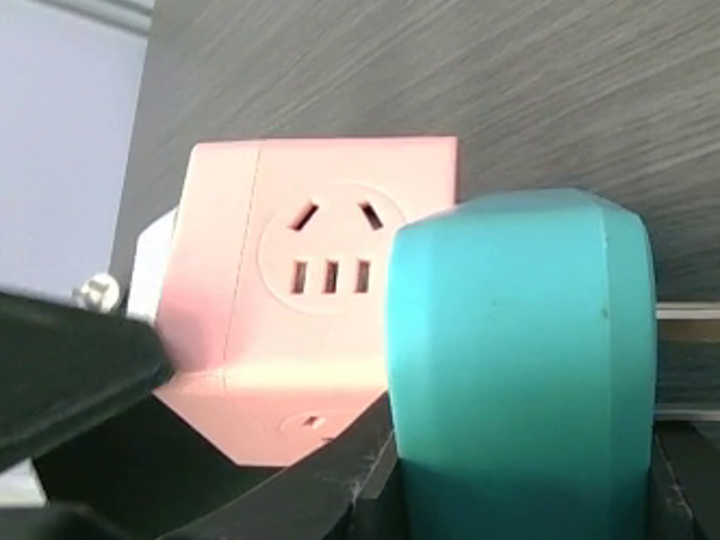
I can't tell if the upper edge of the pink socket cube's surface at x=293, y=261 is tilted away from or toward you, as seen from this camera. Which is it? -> away
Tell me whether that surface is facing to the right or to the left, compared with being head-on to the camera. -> left
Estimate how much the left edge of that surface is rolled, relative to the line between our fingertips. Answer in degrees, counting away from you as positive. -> 1
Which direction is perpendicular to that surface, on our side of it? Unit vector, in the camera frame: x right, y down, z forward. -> (-0.21, -0.44, -0.88)
